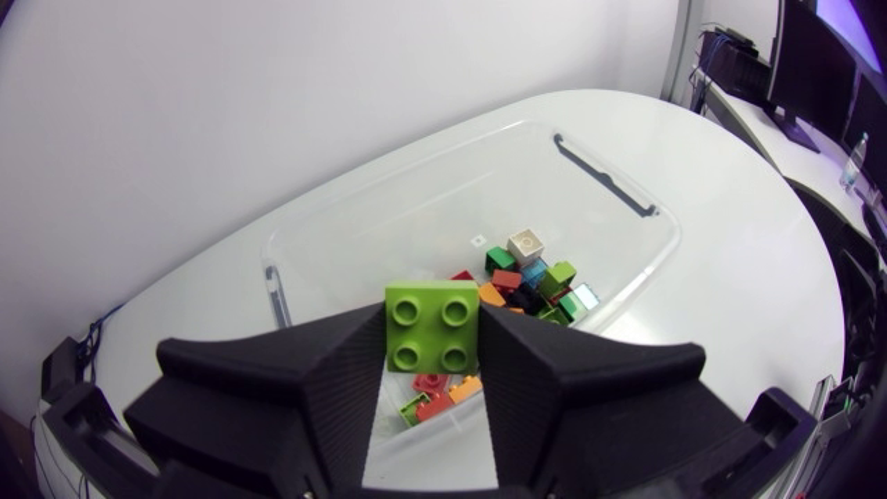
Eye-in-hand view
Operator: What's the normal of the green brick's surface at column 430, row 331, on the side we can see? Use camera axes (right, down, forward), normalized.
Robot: (-0.01, -0.02, -1.00)
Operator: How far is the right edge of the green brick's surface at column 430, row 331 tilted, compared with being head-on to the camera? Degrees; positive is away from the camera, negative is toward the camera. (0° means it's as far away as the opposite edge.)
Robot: -3
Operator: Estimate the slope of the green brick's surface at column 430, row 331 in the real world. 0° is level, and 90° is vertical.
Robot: 36°
